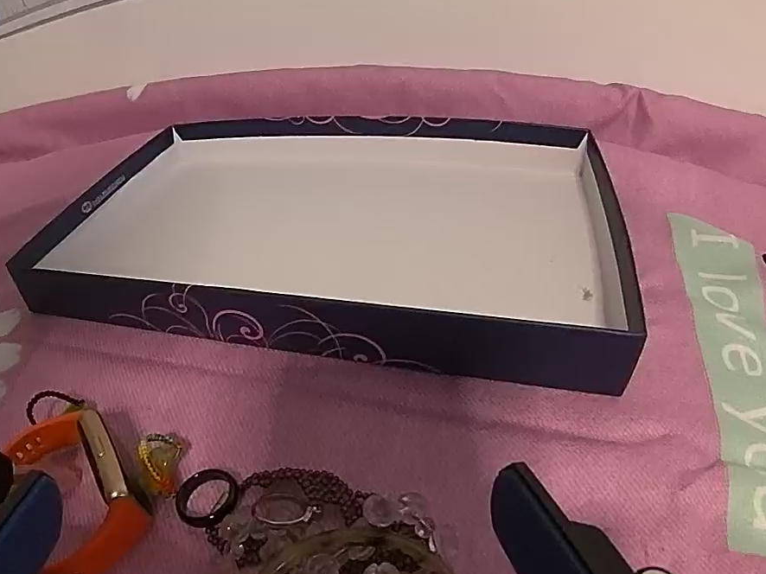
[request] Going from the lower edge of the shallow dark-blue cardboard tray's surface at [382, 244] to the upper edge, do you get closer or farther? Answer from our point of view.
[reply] farther
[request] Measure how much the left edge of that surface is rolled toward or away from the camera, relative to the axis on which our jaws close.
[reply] 10 degrees away from the camera
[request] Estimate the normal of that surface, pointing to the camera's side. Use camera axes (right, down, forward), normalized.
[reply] (-0.04, -0.77, -0.64)
